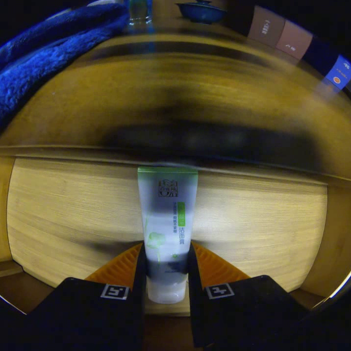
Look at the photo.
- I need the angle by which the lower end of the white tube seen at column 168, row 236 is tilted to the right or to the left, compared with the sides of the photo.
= 2° to the left
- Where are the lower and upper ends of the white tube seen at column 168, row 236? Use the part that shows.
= column 165, row 303 and column 170, row 166
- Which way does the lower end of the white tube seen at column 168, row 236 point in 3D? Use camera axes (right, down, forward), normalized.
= x=-0.03, y=1.00, z=0.06
